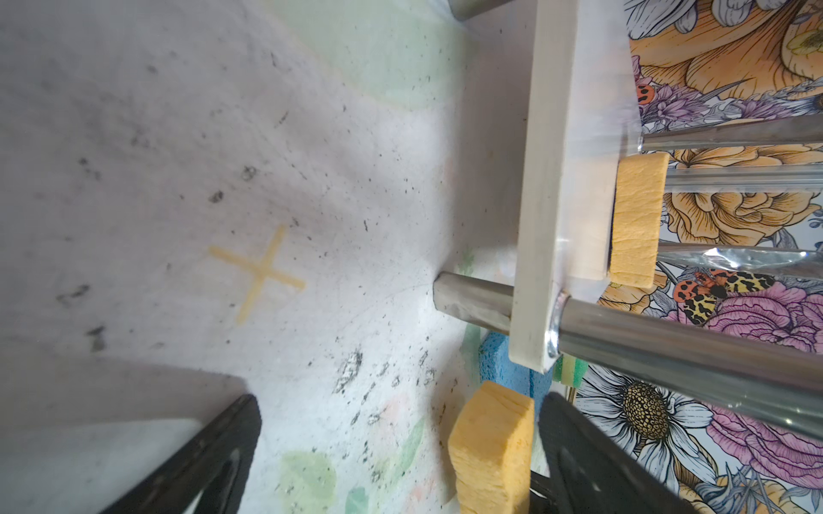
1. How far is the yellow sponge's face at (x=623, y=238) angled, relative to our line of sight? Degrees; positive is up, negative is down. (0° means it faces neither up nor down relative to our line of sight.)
-10
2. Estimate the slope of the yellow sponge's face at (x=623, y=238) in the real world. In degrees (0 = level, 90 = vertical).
83 degrees
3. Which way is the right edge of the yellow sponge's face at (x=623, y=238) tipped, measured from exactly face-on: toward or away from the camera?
toward the camera
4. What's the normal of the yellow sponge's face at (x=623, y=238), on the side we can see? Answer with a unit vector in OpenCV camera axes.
x=-0.72, y=0.22, z=-0.66
